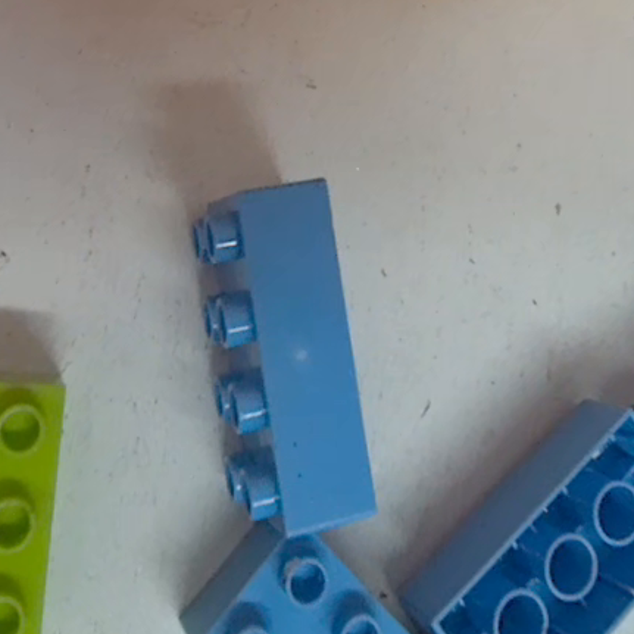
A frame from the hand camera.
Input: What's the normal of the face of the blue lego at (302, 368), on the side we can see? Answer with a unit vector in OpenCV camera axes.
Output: x=0.31, y=0.04, z=-0.95
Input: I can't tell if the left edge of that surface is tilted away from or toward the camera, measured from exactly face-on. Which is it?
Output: toward
